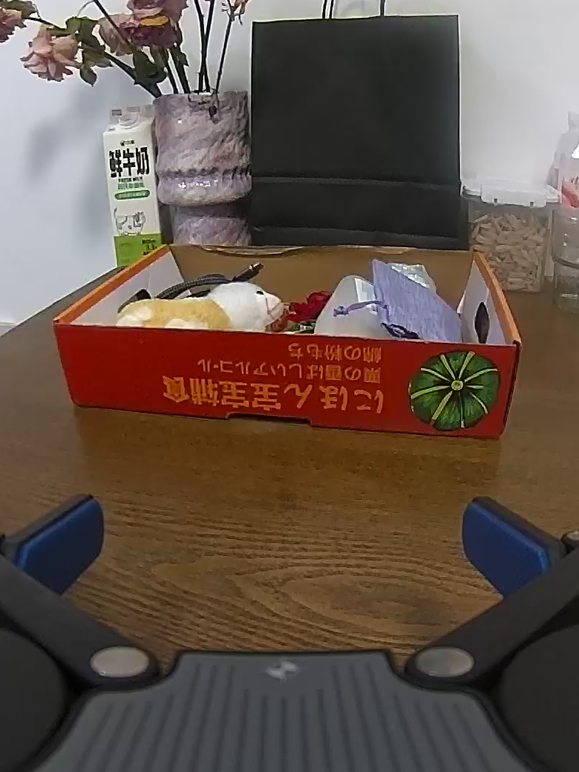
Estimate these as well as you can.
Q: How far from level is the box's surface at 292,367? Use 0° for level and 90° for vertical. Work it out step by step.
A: Normal (right, down, forward): [-0.19, 0.52, -0.83]
Up: [-0.03, -0.87, -0.48]
Result: 87°.
